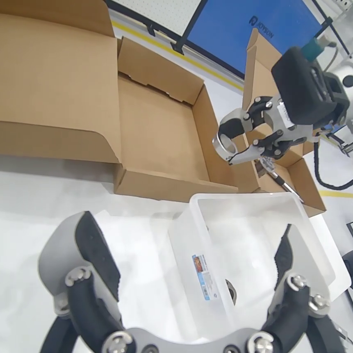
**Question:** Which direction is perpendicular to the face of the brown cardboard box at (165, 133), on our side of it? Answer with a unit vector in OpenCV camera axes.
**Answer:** x=0.48, y=-0.53, z=-0.70

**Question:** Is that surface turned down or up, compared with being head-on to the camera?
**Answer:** Up

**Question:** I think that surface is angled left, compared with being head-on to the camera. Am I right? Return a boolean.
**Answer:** False

